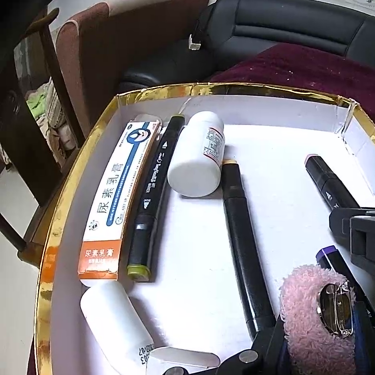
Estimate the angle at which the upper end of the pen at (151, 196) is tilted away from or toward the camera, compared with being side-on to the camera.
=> 42° away
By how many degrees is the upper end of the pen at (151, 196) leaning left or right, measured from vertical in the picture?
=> 13° right
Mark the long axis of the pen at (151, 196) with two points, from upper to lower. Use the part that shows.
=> (177, 114) and (138, 281)
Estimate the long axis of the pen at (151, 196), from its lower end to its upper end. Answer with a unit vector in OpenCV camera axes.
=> (0.10, -0.76, 0.64)
